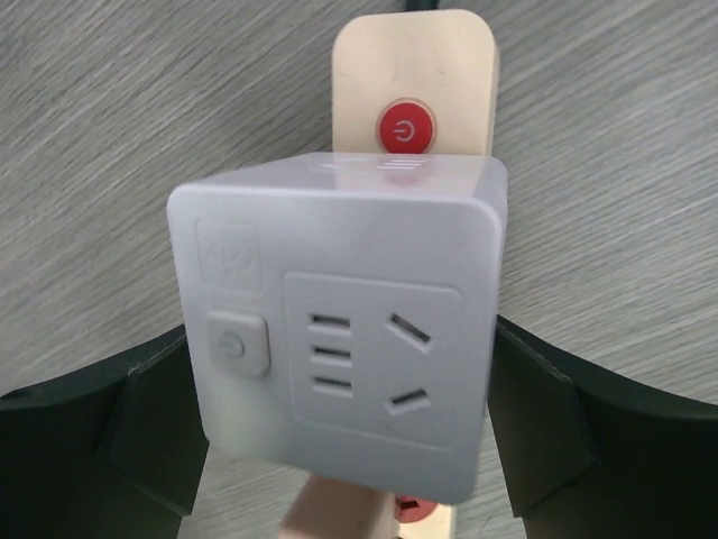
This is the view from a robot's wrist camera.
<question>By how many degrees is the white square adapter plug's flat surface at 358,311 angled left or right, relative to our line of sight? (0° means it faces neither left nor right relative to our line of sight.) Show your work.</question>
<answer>Normal (right, down, forward): x=-0.26, y=0.32, z=-0.91
Result: Left by 17°</answer>
